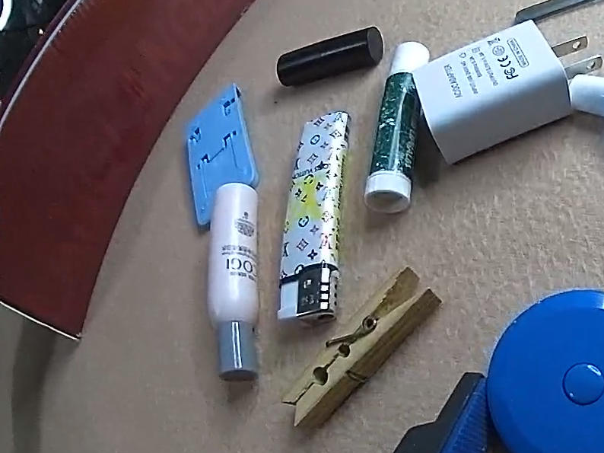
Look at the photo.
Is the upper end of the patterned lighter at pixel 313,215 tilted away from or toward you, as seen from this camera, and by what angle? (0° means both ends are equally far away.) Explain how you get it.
Ends: upper 331,109; lower 306,322
Axis, lower to upper (right, down, forward): x=0.10, y=-0.88, z=0.47
Result: Away by 31°.
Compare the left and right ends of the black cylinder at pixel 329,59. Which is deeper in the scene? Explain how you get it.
Ends: right 383,44; left 276,76
Axis, left to right (right, down, forward): x=0.79, y=-0.11, z=-0.61
Result: Left.
